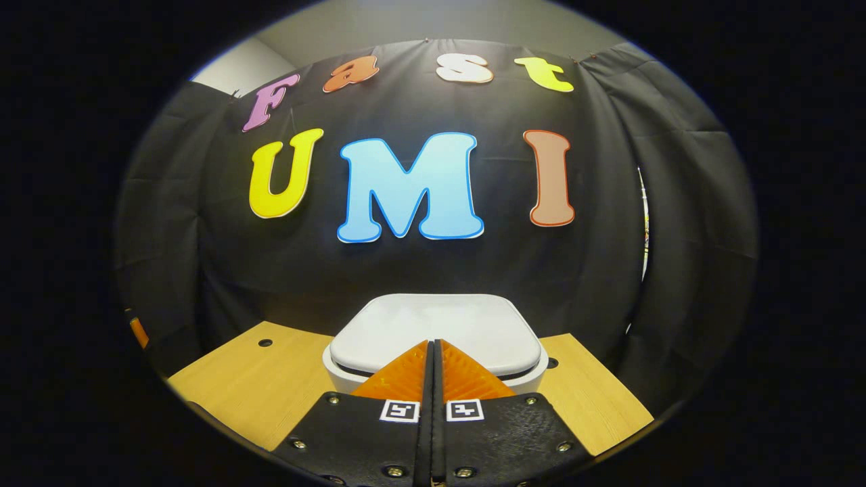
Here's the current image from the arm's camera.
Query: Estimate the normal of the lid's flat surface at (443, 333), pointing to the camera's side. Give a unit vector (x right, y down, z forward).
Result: x=0.03, y=-1.00, z=-0.09
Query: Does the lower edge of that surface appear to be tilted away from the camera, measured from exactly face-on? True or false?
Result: false
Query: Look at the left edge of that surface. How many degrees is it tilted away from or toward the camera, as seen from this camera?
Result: 4 degrees toward the camera
